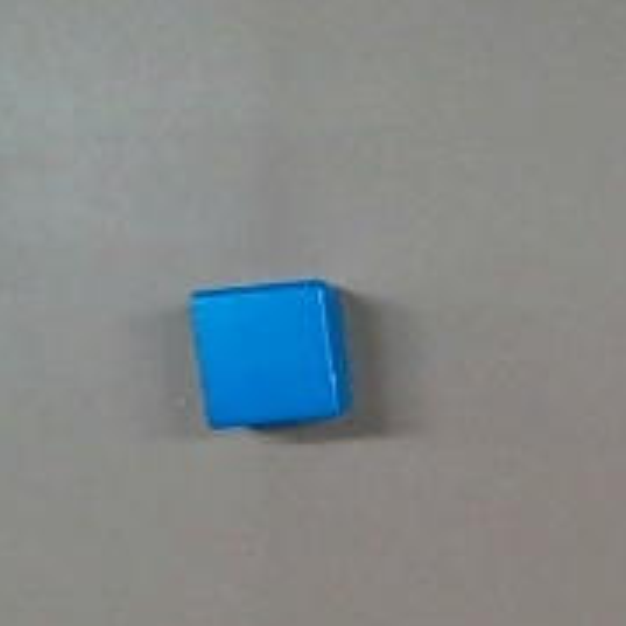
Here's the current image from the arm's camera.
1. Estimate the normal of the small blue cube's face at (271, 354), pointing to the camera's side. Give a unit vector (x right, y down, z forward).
x=-0.16, y=0.00, z=-0.99
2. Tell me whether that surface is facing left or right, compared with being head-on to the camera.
left
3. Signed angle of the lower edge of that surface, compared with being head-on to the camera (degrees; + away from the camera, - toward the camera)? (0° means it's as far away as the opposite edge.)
1
